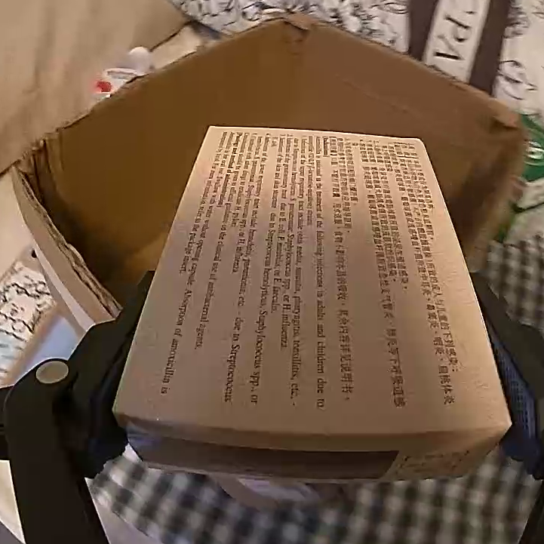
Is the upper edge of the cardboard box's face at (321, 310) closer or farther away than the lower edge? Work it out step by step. Normal (right, down, forward): (-0.04, -0.66, -0.75)
Result: farther away
